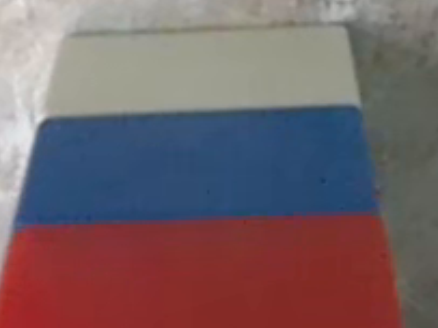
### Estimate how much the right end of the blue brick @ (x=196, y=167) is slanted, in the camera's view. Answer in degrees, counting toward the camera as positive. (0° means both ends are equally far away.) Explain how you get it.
Ends: right (x=375, y=161); left (x=18, y=172)
Axis, left to right (right, down, forward): [1.00, -0.03, -0.01]
Result: 2

